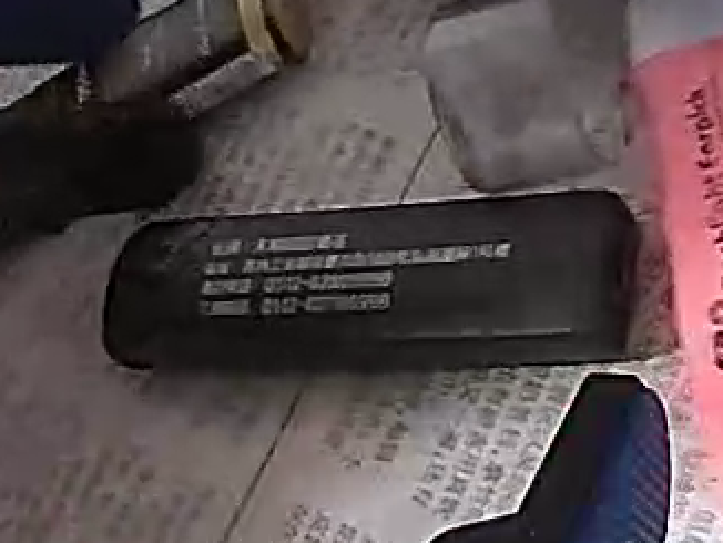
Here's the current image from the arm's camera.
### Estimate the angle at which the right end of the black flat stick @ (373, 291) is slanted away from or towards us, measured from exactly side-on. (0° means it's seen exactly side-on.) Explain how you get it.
Ends: right (648, 276); left (99, 301)
Axis, left to right (right, down, forward): (0.86, -0.05, -0.50)
Result: 31° towards us

